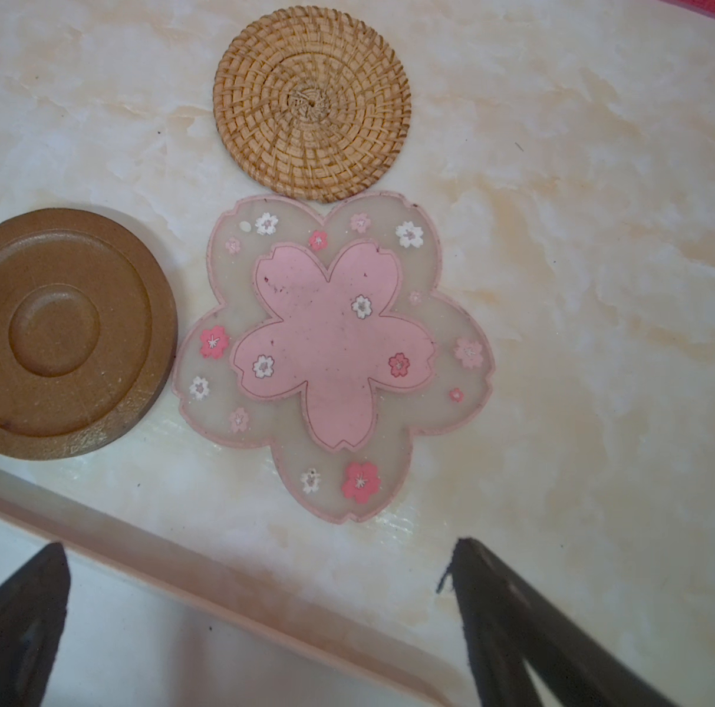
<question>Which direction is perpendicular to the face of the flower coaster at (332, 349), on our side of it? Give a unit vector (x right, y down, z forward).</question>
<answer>x=0.27, y=-0.18, z=-0.94</answer>
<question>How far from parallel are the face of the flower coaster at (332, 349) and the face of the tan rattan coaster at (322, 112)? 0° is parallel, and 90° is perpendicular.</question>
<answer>2 degrees</answer>
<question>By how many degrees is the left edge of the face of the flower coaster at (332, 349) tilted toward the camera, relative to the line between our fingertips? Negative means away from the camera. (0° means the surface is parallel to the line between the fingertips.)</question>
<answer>2</answer>
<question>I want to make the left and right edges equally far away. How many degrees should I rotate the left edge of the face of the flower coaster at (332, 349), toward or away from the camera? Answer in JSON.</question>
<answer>{"turn": "away", "degrees": 13}</answer>
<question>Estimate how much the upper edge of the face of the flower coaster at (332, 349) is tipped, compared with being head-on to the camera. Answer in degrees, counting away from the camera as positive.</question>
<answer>11</answer>
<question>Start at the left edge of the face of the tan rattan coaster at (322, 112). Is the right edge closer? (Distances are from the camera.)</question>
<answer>nope</answer>
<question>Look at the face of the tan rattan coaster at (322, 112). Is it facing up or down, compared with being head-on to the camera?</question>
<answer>up</answer>
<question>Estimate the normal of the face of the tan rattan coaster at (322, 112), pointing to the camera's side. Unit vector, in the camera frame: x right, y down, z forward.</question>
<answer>x=0.29, y=-0.15, z=-0.95</answer>
